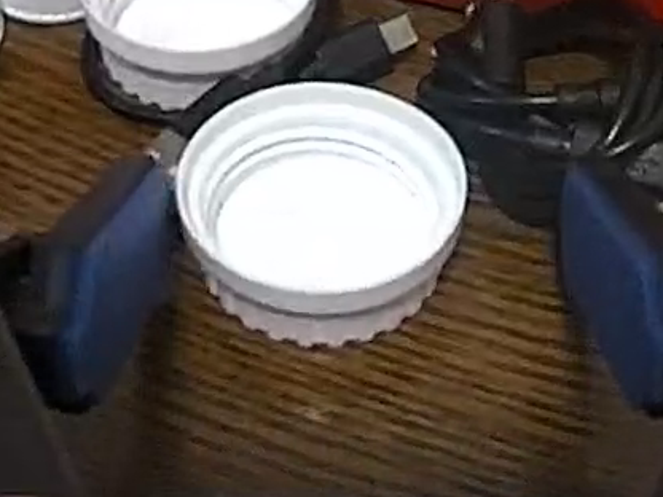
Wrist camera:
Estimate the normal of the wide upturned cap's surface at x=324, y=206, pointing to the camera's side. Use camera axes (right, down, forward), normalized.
x=-0.04, y=-0.57, z=-0.82
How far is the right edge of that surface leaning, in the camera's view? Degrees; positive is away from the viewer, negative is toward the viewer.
-3
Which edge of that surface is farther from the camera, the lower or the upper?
upper
